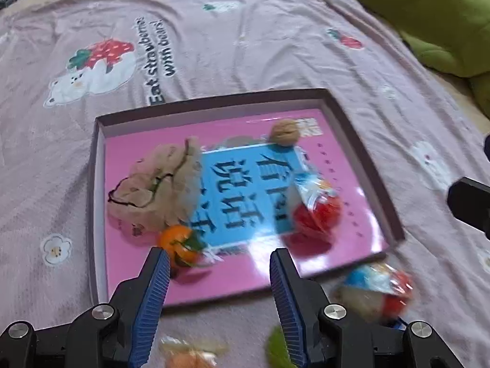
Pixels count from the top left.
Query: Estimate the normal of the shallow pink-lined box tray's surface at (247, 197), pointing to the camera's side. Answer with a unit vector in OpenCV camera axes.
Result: (0.08, -0.52, -0.85)
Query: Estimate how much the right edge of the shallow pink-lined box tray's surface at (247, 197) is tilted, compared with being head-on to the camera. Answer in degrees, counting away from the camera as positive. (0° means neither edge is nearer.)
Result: 6
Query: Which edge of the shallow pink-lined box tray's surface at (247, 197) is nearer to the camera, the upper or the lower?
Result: The lower edge
